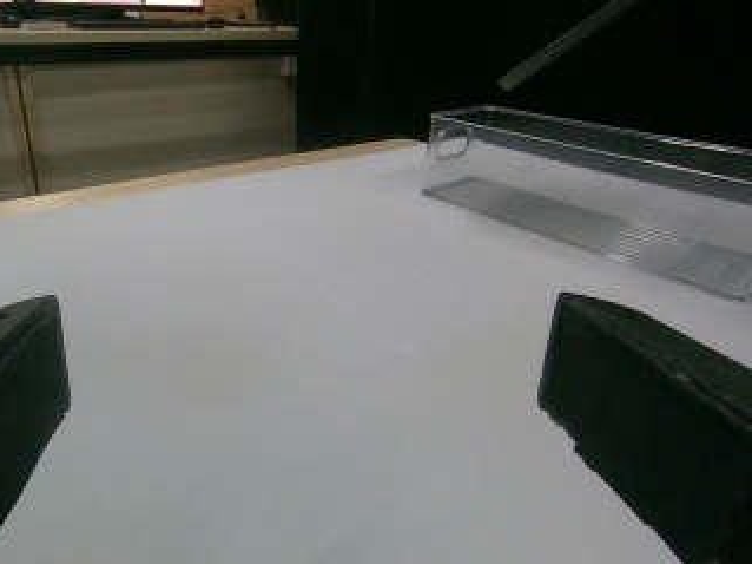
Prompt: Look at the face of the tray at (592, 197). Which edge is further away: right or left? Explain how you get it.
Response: Normal (right, down, forward): [-0.63, 0.33, -0.71]
Result: the left edge

